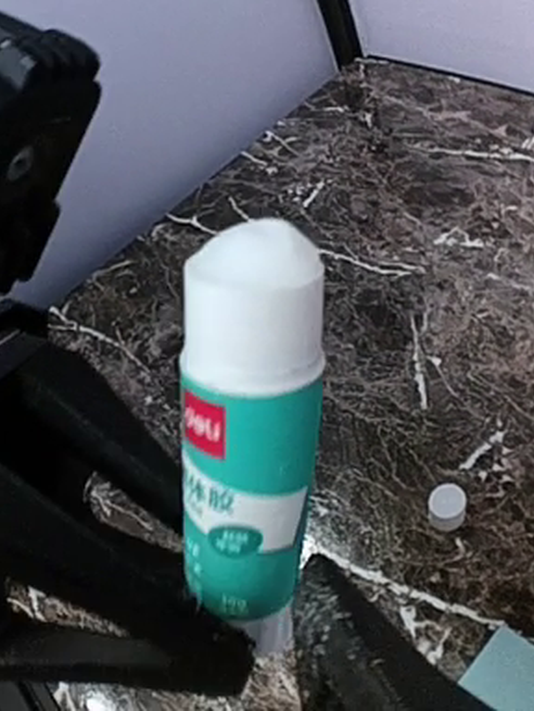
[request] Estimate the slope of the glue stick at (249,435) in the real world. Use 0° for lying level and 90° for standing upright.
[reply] 58°
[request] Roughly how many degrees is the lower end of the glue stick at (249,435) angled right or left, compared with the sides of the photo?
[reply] 3° left
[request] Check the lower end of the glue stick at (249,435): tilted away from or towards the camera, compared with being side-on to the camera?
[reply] away from the camera
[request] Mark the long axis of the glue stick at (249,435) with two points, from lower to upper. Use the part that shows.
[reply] (231,651) and (256,219)
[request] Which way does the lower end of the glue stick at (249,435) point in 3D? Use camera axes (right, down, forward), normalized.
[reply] (-0.04, 0.92, 0.40)
